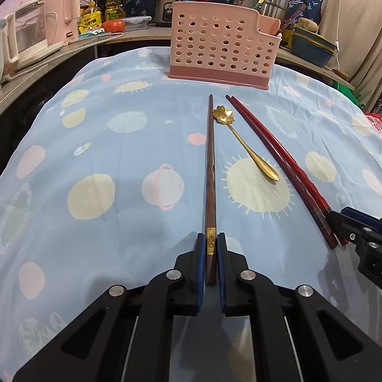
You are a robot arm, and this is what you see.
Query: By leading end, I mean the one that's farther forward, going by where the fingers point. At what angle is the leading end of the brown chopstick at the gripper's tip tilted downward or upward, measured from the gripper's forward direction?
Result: 39° up
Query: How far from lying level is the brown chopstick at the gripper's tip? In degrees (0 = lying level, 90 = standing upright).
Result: 1°
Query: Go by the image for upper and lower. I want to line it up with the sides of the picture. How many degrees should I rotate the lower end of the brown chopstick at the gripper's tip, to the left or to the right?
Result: 0°
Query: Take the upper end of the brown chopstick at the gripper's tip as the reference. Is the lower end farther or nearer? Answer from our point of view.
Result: nearer
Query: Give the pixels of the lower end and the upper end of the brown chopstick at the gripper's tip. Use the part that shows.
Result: (211, 285) and (210, 94)
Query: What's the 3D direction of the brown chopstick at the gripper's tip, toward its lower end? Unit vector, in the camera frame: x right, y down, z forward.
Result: [-0.06, 0.81, -0.58]
